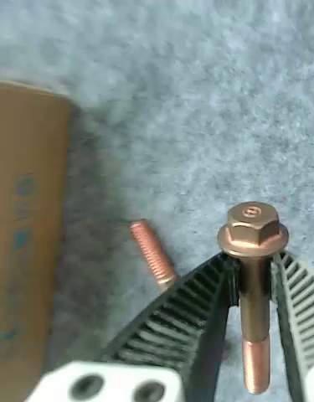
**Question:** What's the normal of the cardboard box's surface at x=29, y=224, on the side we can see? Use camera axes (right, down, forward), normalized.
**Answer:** [0.90, 0.25, -0.36]

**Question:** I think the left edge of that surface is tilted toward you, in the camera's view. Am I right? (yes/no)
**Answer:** yes

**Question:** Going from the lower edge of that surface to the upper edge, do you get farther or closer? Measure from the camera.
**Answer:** closer

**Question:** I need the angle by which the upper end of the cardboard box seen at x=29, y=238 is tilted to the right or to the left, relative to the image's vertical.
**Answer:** 3° to the right

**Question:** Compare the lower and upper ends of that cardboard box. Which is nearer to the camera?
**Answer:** the upper end

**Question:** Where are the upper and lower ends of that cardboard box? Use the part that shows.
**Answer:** x=38, y=86 and x=24, y=400

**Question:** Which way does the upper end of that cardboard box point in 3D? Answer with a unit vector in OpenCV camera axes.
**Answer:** [0.13, -0.94, -0.32]

